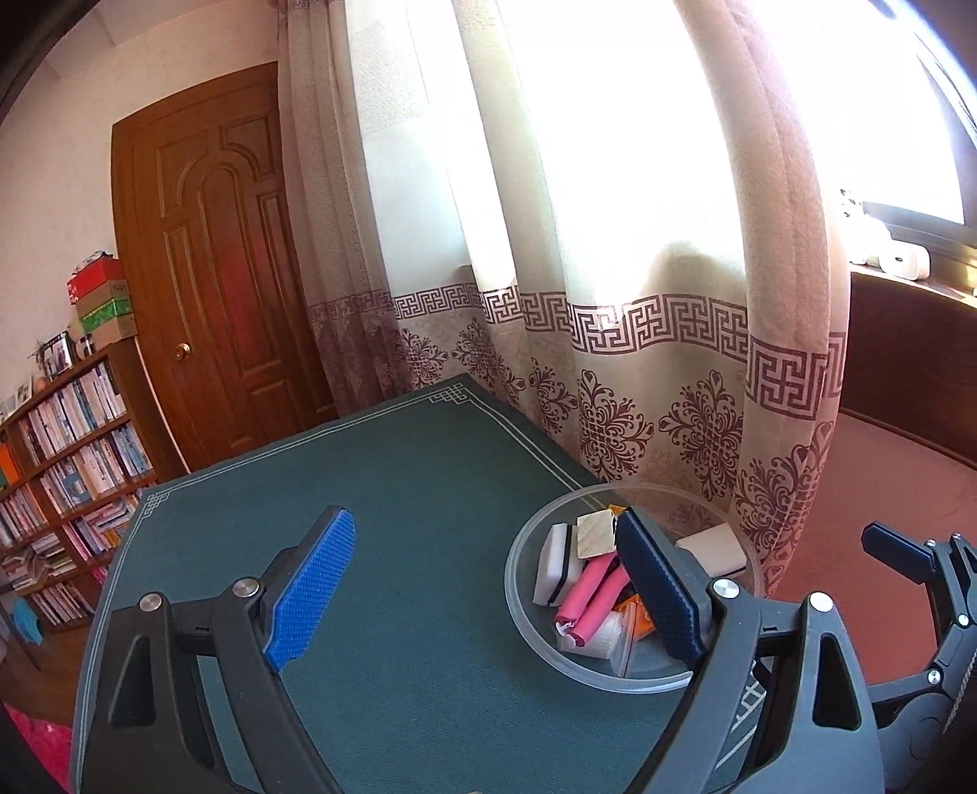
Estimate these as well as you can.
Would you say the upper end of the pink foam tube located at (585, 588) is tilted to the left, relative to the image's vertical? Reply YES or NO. NO
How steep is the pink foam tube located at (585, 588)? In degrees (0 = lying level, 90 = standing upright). 8 deg
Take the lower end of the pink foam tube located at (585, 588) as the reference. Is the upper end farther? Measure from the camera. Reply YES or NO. YES
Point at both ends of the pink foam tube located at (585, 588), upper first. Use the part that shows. (608, 549) and (560, 626)
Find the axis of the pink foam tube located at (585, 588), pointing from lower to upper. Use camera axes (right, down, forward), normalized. [0.57, -0.31, 0.76]
